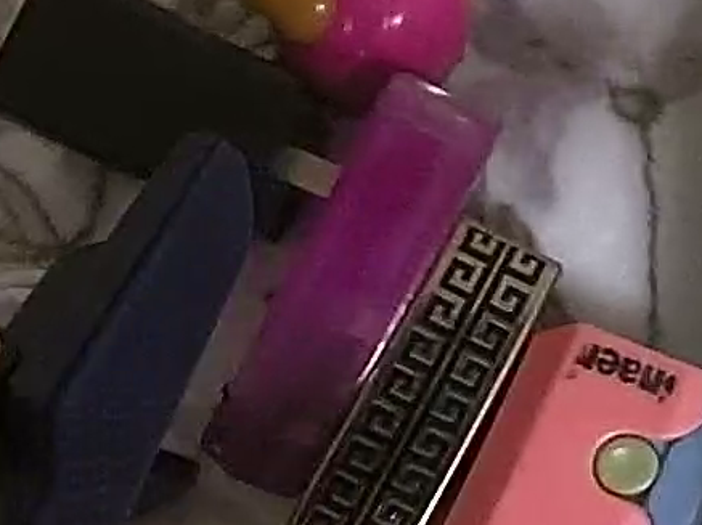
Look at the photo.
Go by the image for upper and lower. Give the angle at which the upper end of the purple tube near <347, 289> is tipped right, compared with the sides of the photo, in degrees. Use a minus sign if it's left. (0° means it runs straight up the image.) 28
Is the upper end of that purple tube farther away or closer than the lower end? closer
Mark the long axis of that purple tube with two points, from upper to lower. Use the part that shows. <451, 95> and <245, 482>
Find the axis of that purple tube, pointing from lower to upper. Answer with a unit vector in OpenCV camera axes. [0.44, -0.82, -0.36]
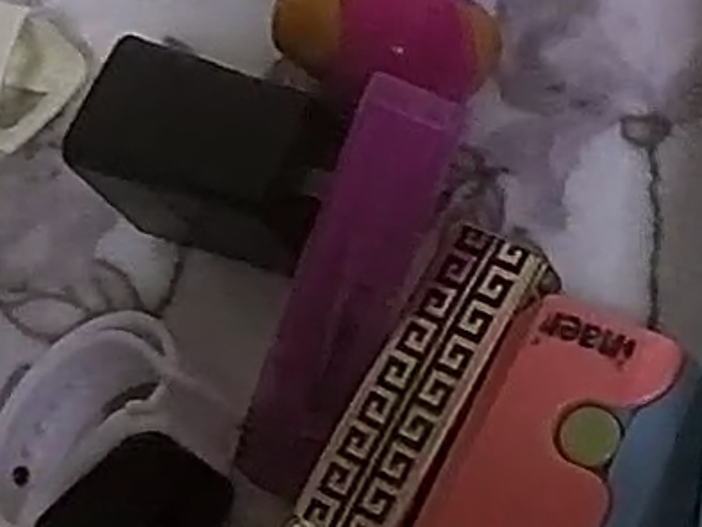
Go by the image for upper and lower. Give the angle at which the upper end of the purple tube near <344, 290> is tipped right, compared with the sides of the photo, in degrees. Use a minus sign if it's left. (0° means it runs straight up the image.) 21
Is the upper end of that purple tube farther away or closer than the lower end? closer
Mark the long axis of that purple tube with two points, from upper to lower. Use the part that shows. <426, 91> and <271, 492>
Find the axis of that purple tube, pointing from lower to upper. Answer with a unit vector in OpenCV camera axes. [0.37, -0.91, -0.19]
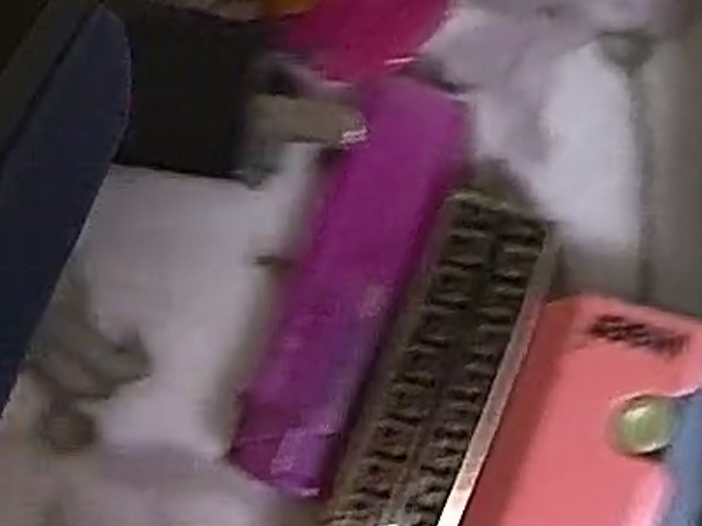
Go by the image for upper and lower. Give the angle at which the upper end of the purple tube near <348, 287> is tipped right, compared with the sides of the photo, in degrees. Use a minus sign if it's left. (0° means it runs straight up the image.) 23
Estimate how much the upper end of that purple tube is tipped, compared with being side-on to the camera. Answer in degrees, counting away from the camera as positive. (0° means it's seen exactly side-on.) -3
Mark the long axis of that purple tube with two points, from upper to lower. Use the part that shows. <430, 86> and <264, 485>
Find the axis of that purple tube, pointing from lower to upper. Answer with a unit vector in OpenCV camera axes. [0.38, -0.93, -0.03]
